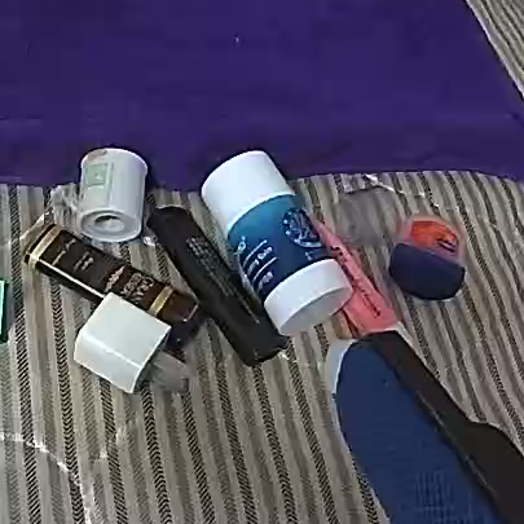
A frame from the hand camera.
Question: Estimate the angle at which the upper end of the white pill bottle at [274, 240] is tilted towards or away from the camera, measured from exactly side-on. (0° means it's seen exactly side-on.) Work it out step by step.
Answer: Ends: upper [226, 160]; lower [319, 321]
Axis, lower to upper (right, down, forward): [-0.47, -0.82, 0.34]
Result: 21° away from the camera.

